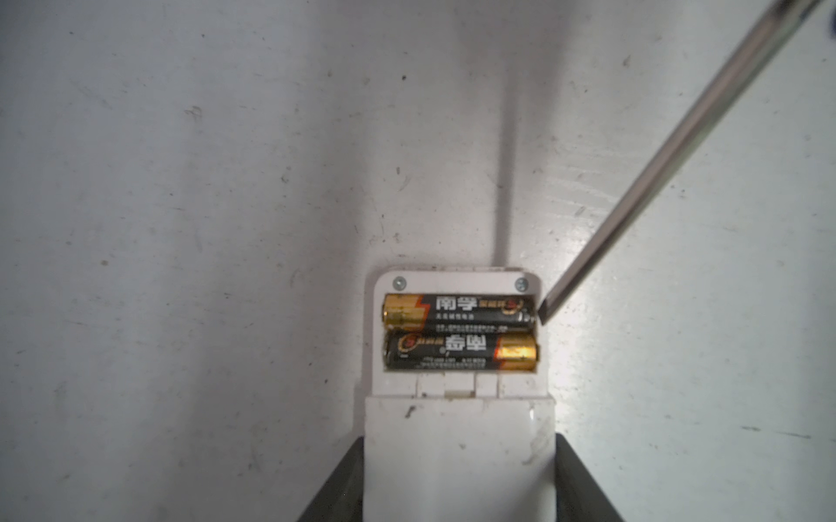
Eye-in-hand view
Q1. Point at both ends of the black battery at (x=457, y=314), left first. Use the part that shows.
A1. (x=382, y=313) and (x=535, y=315)

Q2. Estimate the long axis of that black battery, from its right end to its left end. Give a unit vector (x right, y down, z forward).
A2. x=-1.00, y=0.00, z=0.10

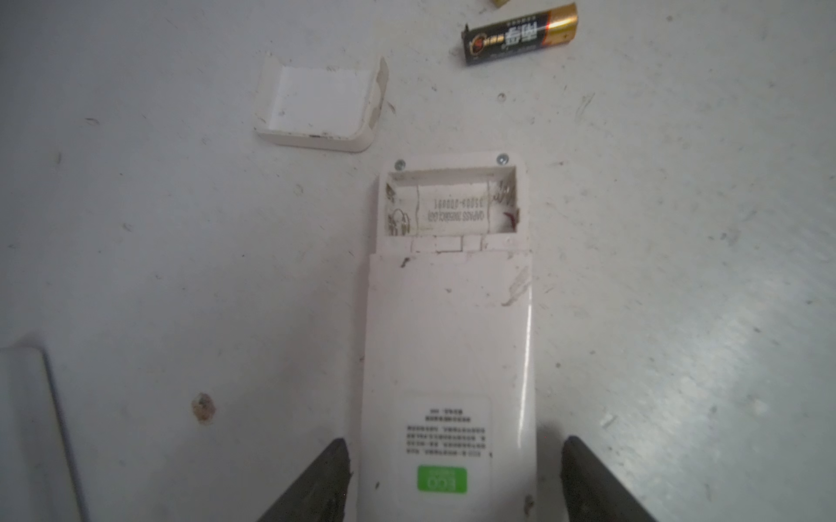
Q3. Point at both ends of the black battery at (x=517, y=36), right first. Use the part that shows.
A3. (x=577, y=22) and (x=463, y=49)

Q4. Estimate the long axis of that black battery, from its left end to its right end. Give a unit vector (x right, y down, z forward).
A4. x=0.96, y=-0.11, z=-0.26

